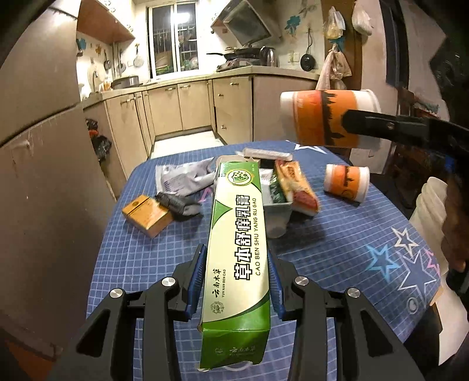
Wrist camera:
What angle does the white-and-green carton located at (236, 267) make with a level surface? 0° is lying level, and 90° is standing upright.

9°

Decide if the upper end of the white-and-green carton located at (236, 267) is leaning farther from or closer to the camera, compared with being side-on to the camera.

Farther

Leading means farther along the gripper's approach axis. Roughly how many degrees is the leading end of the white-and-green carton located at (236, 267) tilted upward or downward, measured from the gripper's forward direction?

33° up

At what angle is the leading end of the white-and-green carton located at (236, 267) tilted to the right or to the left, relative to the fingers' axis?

0°

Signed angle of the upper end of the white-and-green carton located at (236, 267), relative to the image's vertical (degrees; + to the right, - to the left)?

0

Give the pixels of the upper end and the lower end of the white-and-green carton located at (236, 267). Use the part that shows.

(235, 161) and (237, 370)

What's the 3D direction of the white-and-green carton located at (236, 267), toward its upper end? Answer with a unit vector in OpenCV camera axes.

(0.00, -0.71, 0.70)

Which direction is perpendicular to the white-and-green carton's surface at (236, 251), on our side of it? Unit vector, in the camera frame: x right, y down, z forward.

(0.04, -0.72, -0.69)

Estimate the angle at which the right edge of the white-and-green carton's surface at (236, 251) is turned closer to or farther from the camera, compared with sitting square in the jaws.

1° farther

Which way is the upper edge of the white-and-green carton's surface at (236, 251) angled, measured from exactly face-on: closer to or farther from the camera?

Farther

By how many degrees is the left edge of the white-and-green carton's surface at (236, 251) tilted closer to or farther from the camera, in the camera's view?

3° closer

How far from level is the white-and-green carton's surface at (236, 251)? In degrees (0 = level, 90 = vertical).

9°

